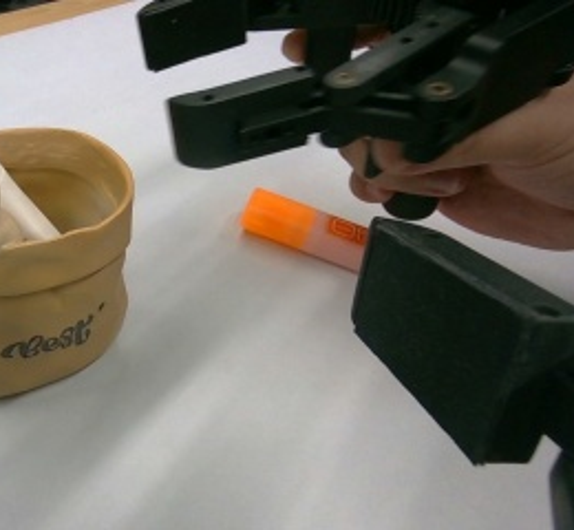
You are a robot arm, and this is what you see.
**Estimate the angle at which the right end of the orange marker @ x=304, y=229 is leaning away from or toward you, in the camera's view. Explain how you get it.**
Ends: right x=367, y=251; left x=246, y=208
Axis, left to right (right, down, forward): x=0.93, y=0.37, z=0.08
Result: Away by 5 degrees

